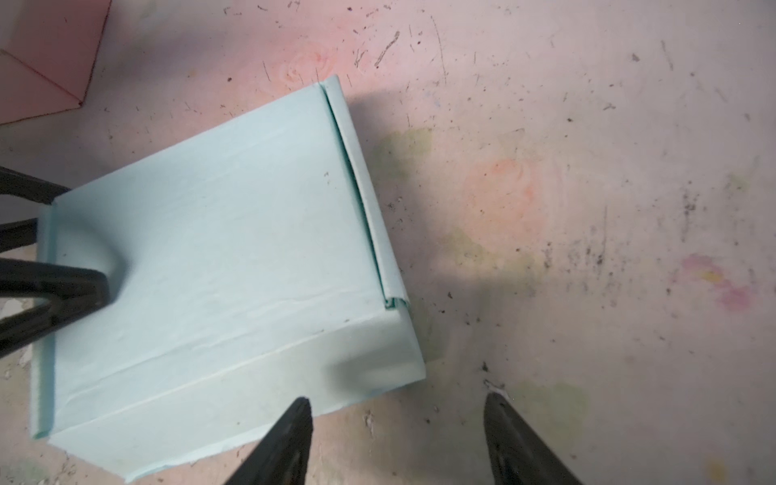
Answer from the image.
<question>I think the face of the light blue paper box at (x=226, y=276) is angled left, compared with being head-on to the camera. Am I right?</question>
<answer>Yes.</answer>
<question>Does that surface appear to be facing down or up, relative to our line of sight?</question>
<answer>Up.</answer>
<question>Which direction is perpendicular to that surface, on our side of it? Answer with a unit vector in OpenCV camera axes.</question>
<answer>(-0.17, -0.29, -0.94)</answer>
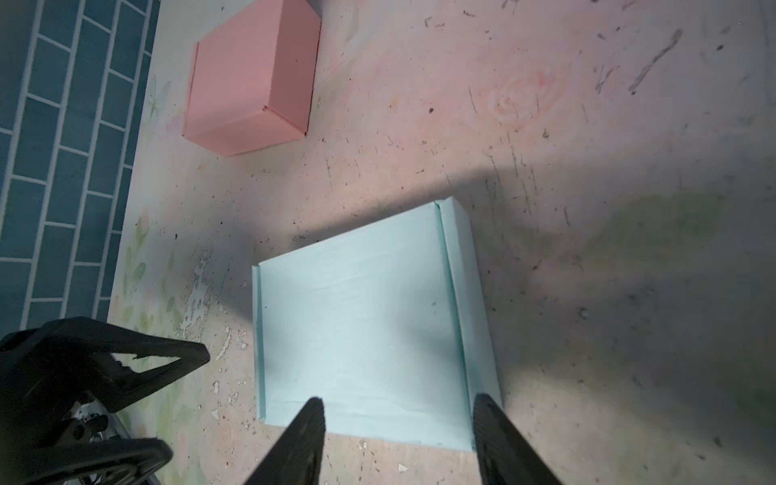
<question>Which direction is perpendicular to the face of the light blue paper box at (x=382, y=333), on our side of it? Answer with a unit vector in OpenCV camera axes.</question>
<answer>(-0.55, -0.13, -0.83)</answer>
